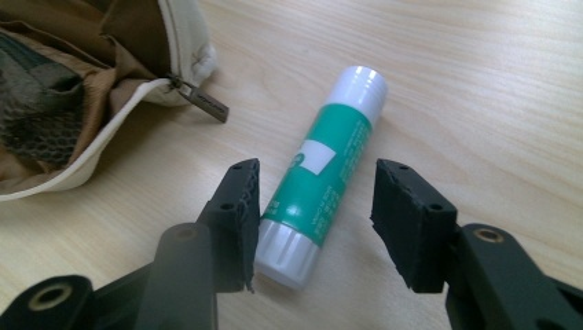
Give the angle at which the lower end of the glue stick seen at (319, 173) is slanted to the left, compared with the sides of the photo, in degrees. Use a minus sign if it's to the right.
26
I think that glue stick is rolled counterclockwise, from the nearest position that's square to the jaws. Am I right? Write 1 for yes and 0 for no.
0
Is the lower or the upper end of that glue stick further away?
upper
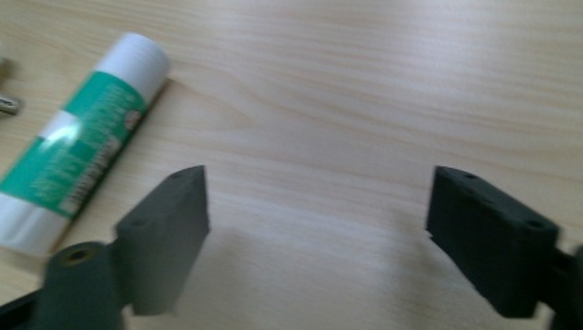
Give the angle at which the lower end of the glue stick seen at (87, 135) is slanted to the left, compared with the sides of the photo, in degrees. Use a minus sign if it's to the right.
36
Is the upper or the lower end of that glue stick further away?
upper
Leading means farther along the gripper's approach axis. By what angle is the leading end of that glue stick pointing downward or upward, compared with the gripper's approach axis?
45° up
